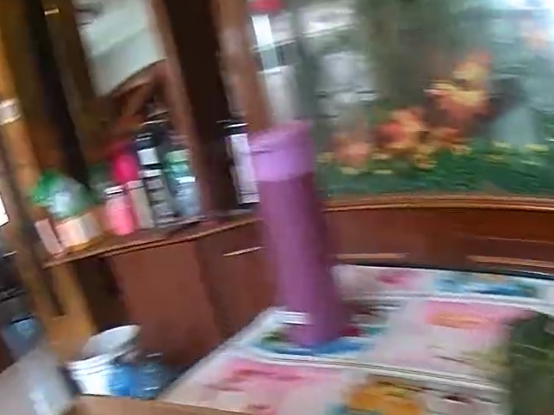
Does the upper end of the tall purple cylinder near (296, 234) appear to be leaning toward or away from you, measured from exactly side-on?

toward

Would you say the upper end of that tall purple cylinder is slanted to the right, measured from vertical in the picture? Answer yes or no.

no

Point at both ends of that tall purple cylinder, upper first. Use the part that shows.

(270, 126) and (322, 344)

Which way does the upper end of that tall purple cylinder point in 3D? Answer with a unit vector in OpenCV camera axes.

(-0.23, -0.96, -0.14)

